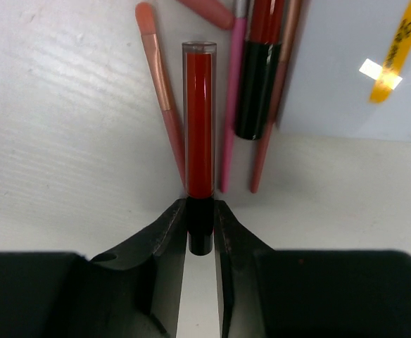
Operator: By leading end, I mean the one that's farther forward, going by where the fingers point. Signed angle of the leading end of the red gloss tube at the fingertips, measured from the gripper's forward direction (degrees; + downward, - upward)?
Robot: -70
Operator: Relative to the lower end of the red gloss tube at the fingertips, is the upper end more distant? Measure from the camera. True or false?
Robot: false
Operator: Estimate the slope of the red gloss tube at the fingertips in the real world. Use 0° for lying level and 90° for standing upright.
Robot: 4°
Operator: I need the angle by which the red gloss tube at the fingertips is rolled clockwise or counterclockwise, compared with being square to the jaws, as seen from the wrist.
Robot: CW by 1°
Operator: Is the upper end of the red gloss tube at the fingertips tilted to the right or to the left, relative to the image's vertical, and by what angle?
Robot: 0°
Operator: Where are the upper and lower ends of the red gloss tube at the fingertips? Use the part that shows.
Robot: [200, 41] and [199, 198]
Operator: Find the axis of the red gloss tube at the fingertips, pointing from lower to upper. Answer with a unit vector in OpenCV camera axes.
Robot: x=0.01, y=-0.87, z=-0.49
